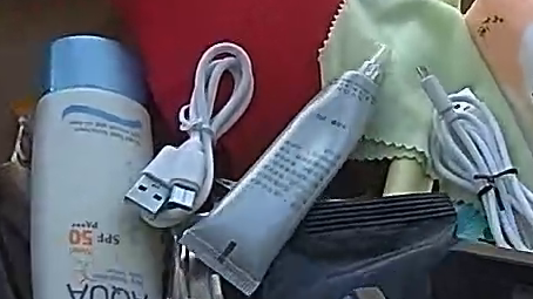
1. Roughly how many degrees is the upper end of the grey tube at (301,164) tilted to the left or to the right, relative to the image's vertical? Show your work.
Ends: upper (386,52); lower (213,273)
Result: 38 deg right
